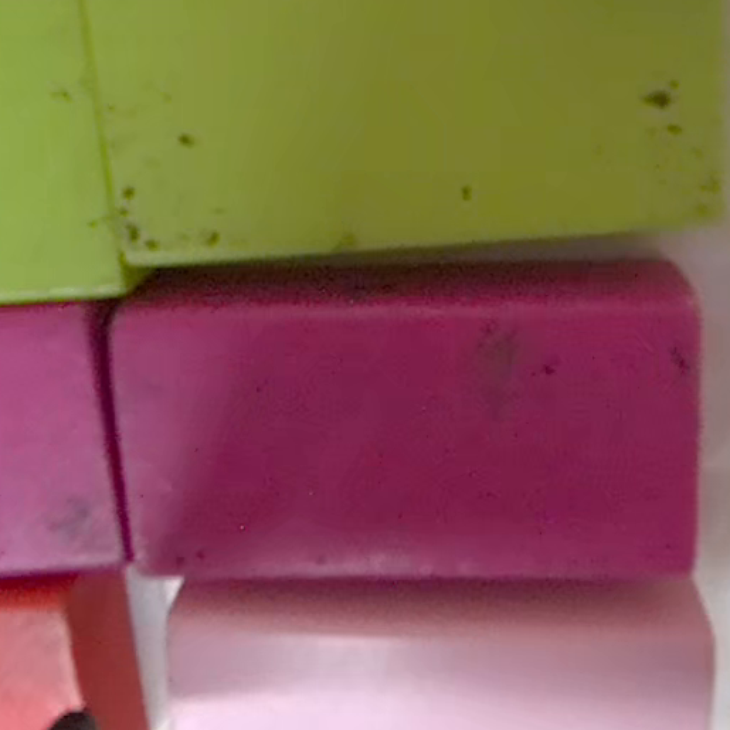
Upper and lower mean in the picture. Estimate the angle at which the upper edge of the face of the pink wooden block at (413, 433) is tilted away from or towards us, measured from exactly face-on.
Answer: 24° towards
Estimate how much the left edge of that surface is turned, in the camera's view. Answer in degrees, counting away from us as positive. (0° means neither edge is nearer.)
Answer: 4
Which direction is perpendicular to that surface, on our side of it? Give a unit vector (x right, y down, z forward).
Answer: x=-0.11, y=0.35, z=-0.93
